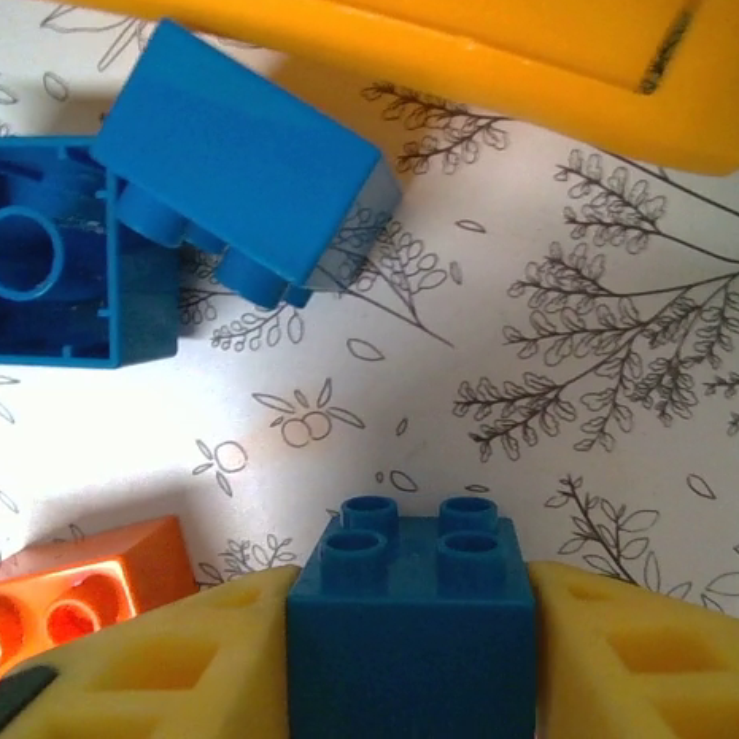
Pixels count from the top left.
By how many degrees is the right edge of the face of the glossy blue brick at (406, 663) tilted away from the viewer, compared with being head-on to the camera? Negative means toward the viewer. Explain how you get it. Normal (right, down, forward): (-0.08, 0.12, -0.99)
Result: -1
